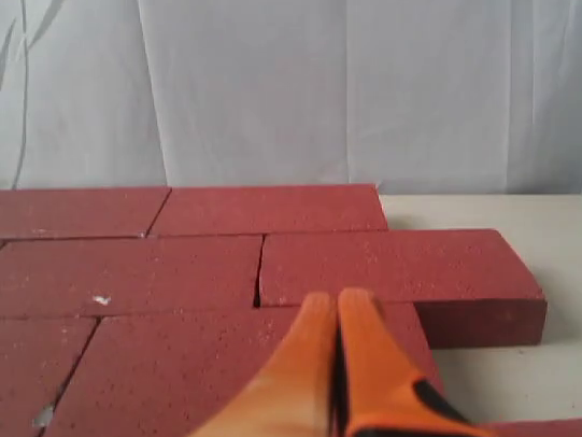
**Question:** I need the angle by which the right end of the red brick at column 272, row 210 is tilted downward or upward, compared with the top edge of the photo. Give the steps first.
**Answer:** Ends: right column 386, row 205; left column 151, row 214
Result: 2 degrees up

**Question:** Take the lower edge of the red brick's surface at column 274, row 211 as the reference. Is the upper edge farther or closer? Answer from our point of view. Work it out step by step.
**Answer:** Normal (right, down, forward): (-0.03, -0.89, -0.46)
Result: farther

